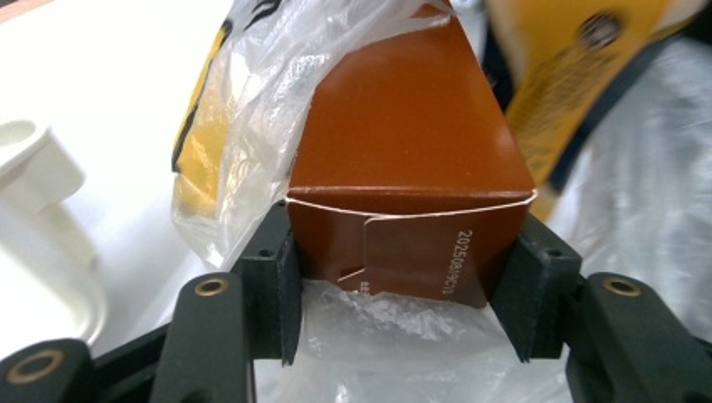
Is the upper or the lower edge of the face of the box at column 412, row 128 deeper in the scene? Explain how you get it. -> Normal (right, down, forward): (-0.02, -0.65, -0.76)
Result: The upper edge.
